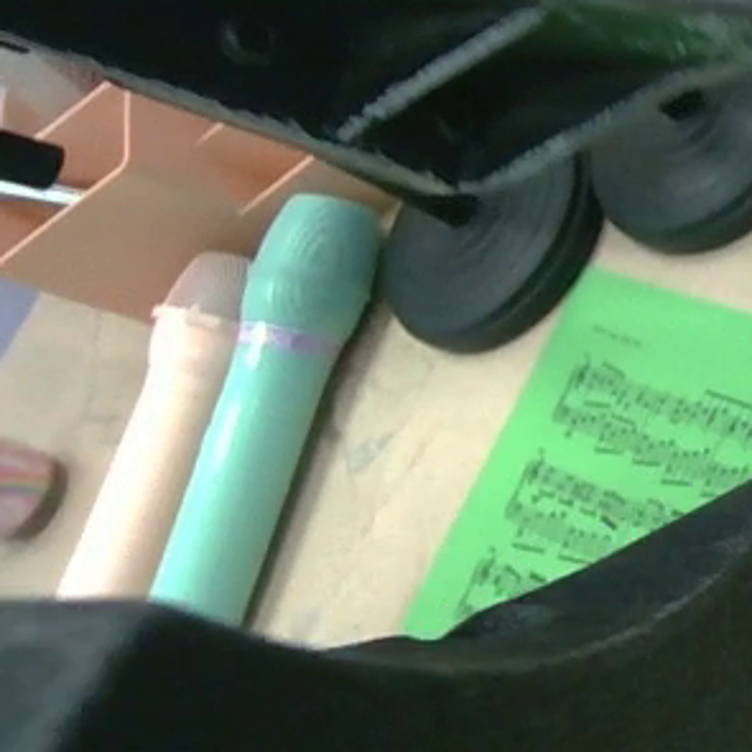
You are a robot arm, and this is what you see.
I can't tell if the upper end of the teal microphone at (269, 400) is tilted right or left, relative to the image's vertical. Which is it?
Right
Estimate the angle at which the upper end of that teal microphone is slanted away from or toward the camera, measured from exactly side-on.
2 deg away from the camera
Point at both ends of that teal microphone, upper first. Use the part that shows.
(342, 200) and (189, 619)
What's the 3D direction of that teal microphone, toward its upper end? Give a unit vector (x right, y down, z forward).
x=0.26, y=-0.96, z=0.07
